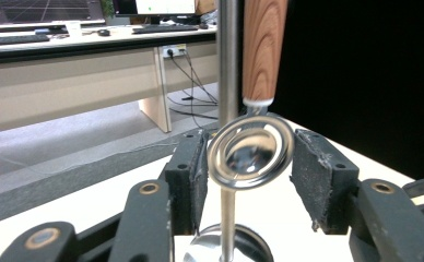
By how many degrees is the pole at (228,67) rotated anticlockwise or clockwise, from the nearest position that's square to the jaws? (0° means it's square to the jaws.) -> clockwise by 1 degree
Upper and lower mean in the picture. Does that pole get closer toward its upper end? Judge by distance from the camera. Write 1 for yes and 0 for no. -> 1
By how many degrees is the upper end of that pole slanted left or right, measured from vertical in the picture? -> 0 degrees
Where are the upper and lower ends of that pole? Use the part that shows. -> (228,0) and (228,126)
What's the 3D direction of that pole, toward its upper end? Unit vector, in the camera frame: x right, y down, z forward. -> [-0.03, -0.87, -0.49]
